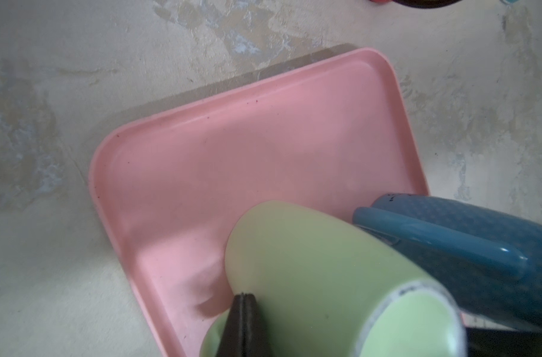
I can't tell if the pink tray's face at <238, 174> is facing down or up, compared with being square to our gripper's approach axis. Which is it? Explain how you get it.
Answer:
Normal (right, down, forward): [0.42, 0.01, -0.91]
Fingers: [-0.13, -0.47, 0.87]
Result: Up
